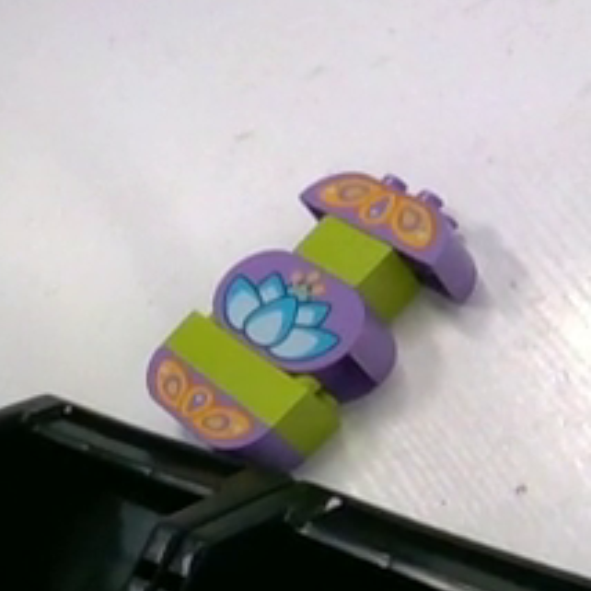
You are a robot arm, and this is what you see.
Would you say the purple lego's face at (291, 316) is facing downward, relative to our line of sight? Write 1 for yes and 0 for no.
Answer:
0
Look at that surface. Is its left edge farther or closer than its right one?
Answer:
farther
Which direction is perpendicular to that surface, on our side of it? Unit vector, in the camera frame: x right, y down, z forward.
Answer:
[-0.38, -0.45, -0.81]
